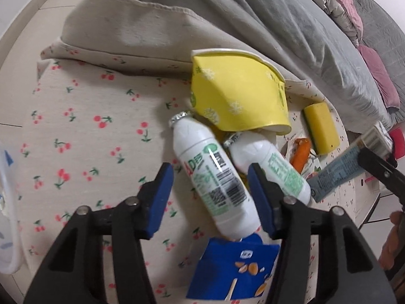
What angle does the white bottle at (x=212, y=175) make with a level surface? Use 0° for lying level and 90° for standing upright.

13°

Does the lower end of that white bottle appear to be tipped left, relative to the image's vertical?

no

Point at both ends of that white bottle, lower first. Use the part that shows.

(x=248, y=235) and (x=178, y=114)

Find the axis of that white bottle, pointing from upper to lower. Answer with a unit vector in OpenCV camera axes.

(0.48, 0.85, -0.21)

